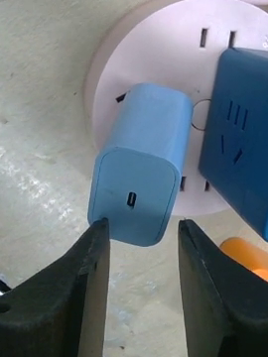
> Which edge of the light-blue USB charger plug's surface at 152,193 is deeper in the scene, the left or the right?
left
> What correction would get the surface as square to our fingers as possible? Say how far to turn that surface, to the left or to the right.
turn it right by 8 degrees
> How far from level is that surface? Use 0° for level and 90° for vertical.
22 degrees
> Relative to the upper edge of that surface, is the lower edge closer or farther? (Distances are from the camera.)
farther
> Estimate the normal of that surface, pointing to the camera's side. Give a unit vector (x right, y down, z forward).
(-0.16, 0.51, -0.85)
